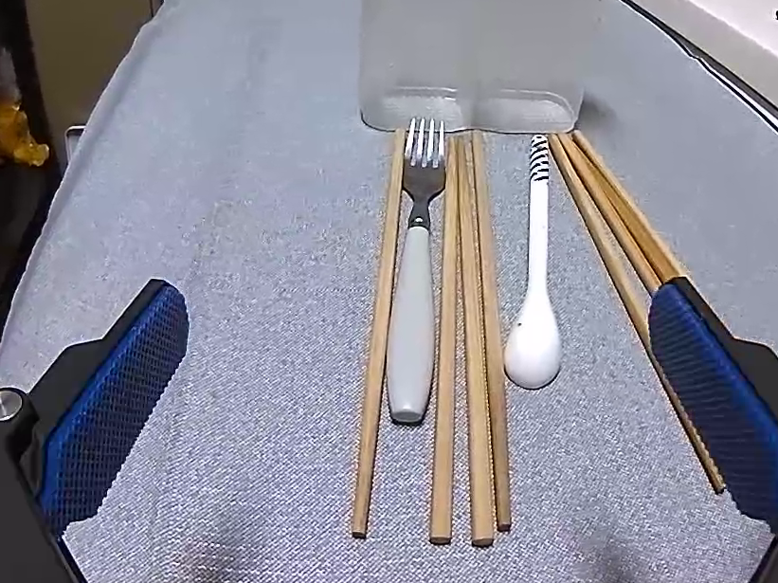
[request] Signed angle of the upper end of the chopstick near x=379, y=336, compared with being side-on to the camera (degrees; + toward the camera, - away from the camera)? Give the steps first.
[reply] Ends: upper x=400, y=131; lower x=359, y=538
Axis, lower to upper (right, down, forward): x=0.07, y=-0.71, z=0.70
Result: -47
